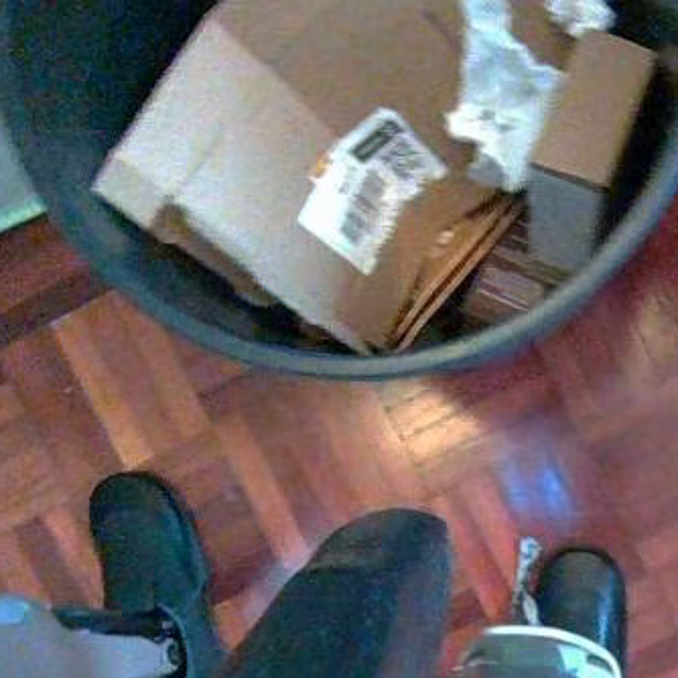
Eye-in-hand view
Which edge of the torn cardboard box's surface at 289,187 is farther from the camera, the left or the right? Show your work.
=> Normal (right, down, forward): (0.58, -0.18, -0.79)
Result: right
